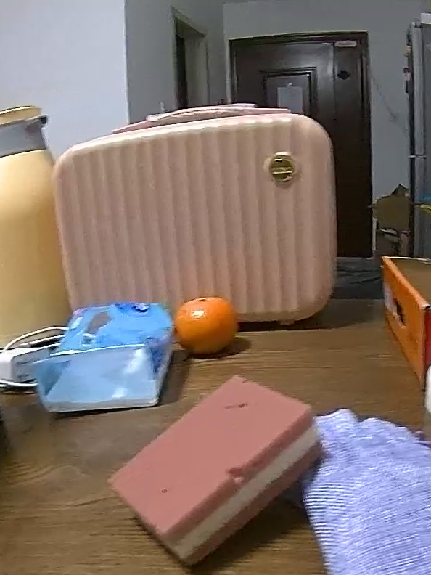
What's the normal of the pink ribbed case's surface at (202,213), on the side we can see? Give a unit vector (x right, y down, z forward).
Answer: (-0.19, 0.23, -0.95)
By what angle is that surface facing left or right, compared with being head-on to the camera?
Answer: 12° left
